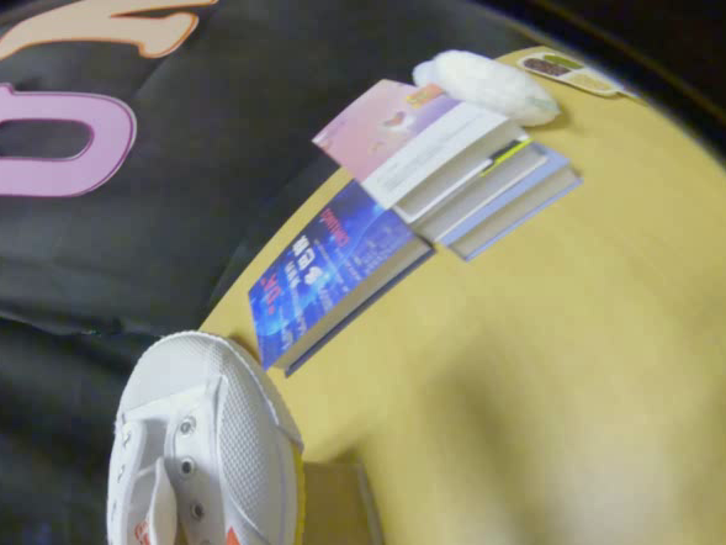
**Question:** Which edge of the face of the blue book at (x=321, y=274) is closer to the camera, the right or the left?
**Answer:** right

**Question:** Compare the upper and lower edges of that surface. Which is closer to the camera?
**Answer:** lower

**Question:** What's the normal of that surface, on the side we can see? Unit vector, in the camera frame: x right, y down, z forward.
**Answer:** x=-0.70, y=-0.39, z=-0.60

